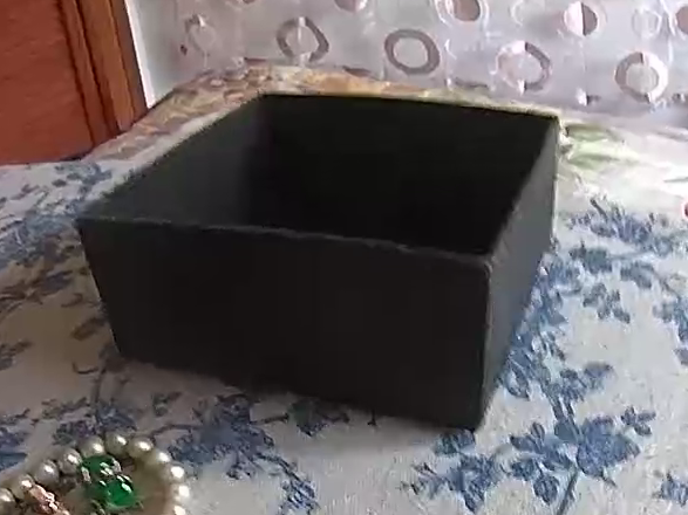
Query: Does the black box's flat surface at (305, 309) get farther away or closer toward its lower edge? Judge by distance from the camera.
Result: farther away
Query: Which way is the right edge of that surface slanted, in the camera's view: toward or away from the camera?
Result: toward
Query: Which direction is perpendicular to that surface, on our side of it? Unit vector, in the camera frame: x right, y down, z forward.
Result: x=-0.37, y=0.48, z=-0.80
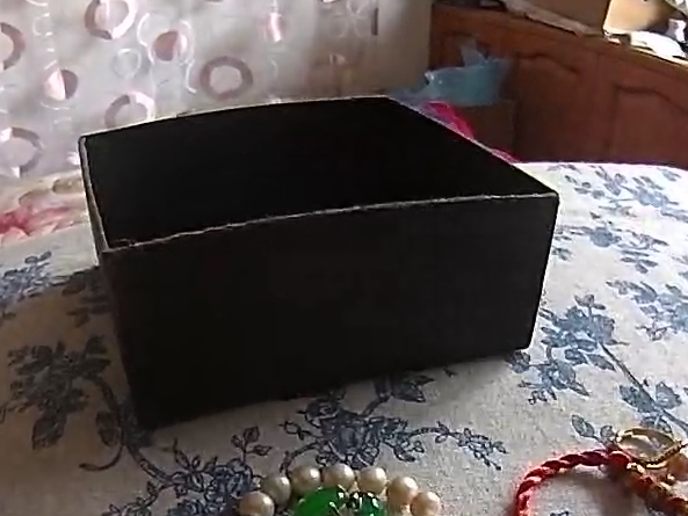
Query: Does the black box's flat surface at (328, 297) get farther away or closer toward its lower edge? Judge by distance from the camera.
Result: farther away
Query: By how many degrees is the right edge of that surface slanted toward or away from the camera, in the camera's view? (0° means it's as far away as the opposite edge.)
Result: 23 degrees away
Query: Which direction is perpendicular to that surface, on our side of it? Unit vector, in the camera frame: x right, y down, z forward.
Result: x=0.36, y=0.41, z=-0.84
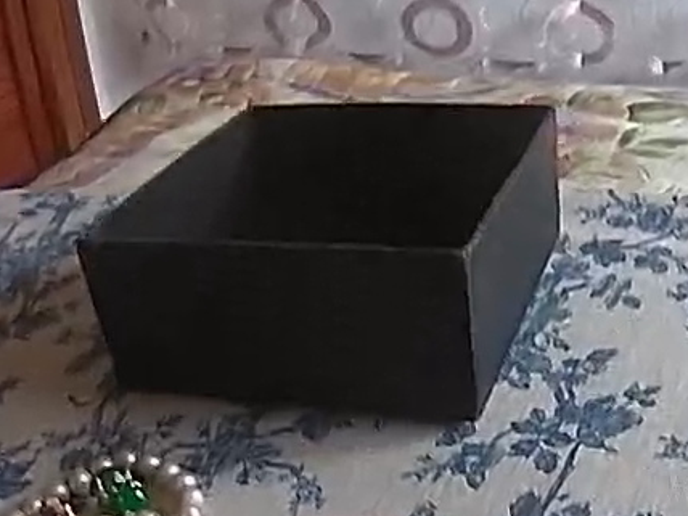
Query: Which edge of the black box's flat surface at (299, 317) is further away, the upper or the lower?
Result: lower
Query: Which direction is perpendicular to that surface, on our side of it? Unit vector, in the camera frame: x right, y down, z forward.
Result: x=-0.35, y=0.46, z=-0.82
